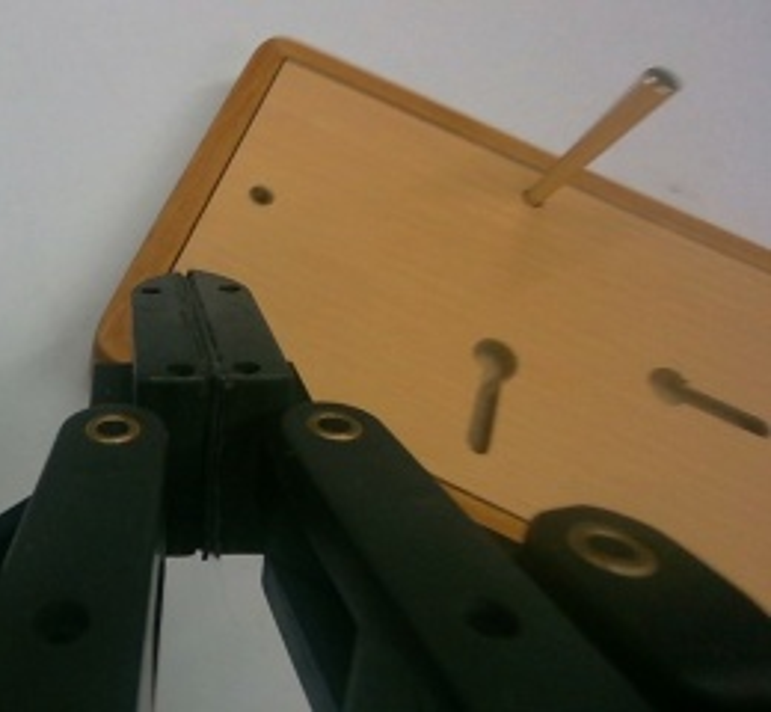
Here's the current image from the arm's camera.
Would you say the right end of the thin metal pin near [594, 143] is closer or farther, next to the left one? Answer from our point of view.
Closer.
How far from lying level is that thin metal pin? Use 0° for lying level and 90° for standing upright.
88°.
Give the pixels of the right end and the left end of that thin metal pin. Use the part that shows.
[670, 73] and [530, 204]
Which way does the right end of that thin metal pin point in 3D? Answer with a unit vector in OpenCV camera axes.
(0.45, -0.43, -0.78)
